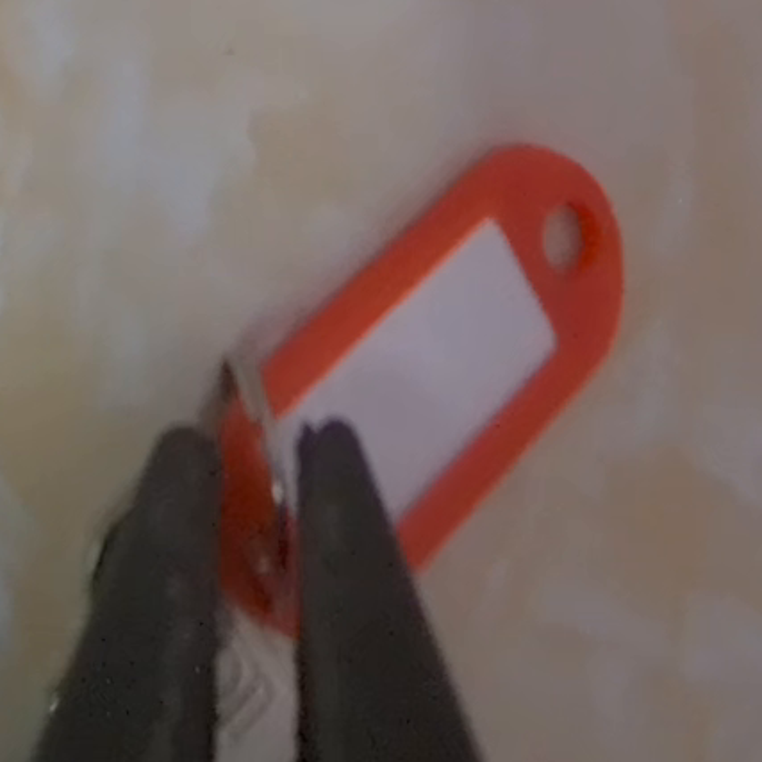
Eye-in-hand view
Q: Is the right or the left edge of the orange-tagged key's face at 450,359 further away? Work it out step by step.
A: Normal (right, down, forward): x=0.45, y=0.19, z=-0.87
Result: right
